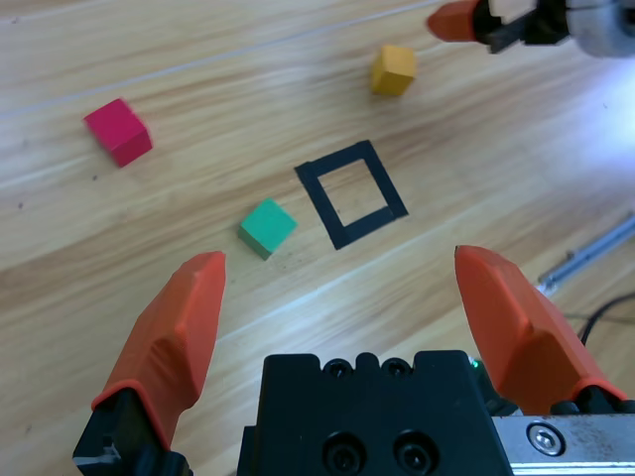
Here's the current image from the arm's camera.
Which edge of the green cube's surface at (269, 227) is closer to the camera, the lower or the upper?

the lower edge

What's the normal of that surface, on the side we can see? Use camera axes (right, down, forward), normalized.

x=0.25, y=-0.24, z=-0.94

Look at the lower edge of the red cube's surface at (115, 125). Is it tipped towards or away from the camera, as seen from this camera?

towards the camera

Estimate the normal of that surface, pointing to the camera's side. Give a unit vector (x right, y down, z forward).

x=0.26, y=-0.23, z=-0.94

